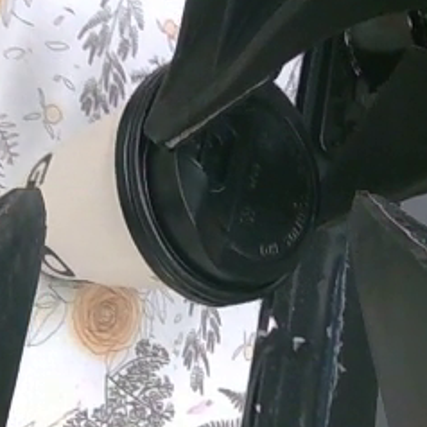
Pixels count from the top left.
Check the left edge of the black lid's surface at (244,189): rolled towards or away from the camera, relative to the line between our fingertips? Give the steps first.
Normal (right, down, forward): x=0.59, y=-0.17, z=-0.79
Line between the fingertips: x=1.00, y=0.00, z=0.01
Result: towards
